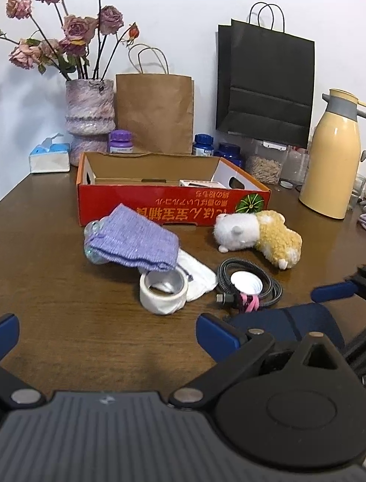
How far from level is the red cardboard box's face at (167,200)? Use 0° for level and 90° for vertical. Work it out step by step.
Normal (right, down, forward): (0.27, 0.54, -0.80)
Up: (0.15, -0.86, -0.49)
Result: 88°
